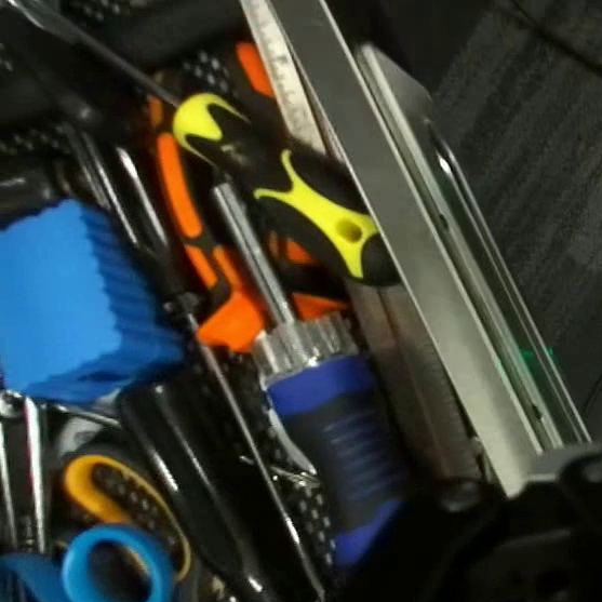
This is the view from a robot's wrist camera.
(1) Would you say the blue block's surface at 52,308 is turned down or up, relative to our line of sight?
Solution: Up.
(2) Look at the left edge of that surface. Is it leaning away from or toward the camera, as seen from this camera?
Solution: Away from the camera.
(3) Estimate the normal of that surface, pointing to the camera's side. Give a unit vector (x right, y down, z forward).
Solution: [-0.54, -0.21, -0.82]
